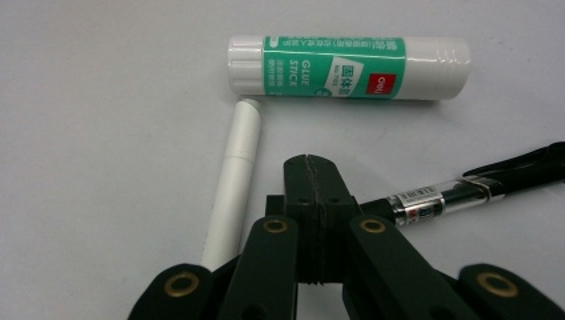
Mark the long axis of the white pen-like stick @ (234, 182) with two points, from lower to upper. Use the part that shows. (215, 270) and (251, 100)
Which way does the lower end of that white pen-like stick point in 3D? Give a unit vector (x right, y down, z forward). (-0.15, 0.93, -0.34)
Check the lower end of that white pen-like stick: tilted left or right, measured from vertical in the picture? left
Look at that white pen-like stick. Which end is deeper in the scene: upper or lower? upper
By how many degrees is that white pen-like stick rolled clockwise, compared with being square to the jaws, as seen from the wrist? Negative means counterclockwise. 11
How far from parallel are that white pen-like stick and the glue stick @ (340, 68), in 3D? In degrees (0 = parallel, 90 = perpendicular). 85 deg
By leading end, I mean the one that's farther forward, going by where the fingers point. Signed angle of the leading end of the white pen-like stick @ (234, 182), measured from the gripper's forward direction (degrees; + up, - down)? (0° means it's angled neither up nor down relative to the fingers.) 52
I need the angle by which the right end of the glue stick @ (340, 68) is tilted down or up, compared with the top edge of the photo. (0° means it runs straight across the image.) down by 2 deg
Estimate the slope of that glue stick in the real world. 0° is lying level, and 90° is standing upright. 0 deg
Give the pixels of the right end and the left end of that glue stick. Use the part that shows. (468, 71) and (228, 65)
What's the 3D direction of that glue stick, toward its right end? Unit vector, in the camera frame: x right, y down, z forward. (1.00, 0.04, -0.05)
